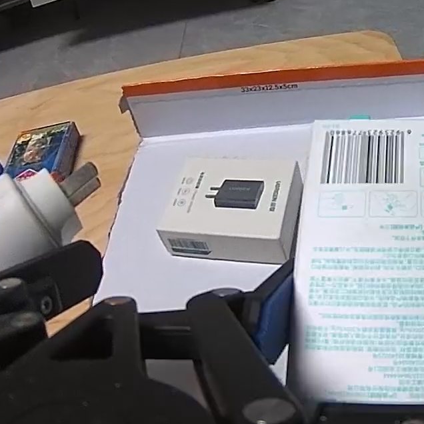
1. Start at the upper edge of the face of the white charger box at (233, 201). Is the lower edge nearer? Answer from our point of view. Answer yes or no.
Yes.
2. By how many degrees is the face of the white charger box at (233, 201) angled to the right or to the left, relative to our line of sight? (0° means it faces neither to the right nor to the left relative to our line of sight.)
To the left by 18°.
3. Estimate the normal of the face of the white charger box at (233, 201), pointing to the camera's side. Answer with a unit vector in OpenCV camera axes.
(-0.28, -0.59, -0.76)
